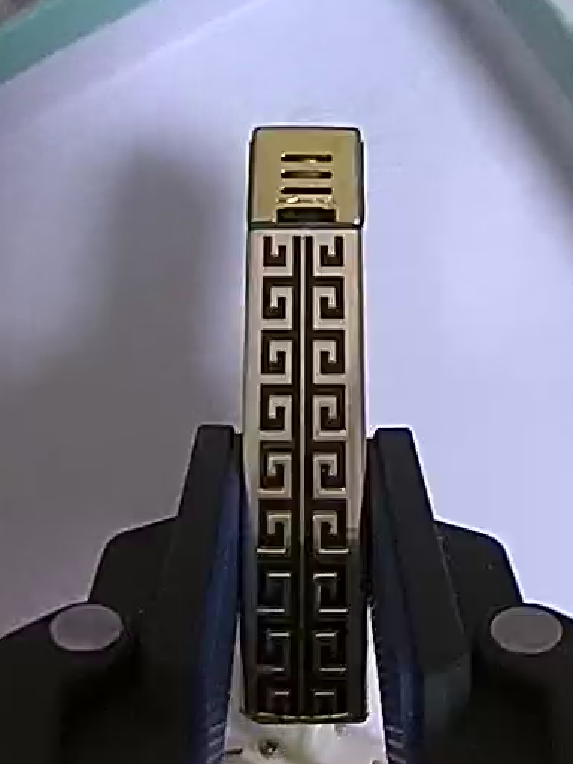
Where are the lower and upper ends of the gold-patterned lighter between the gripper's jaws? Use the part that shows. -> (302, 722) and (306, 127)
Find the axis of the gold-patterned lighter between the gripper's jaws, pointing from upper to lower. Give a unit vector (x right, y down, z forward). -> [-0.01, 0.99, -0.14]
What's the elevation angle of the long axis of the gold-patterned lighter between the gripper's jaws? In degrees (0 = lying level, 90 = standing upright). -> 1 deg
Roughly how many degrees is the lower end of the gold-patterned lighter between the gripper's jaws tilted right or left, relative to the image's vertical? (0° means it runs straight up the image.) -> 0 deg
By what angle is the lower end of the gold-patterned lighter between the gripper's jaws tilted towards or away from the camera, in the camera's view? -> towards the camera by 6 deg
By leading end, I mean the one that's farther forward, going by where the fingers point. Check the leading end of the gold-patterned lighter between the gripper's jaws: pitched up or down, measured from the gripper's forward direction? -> up
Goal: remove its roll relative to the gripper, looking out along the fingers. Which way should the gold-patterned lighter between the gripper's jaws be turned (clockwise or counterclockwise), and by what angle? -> turn it counterclockwise by 1 deg
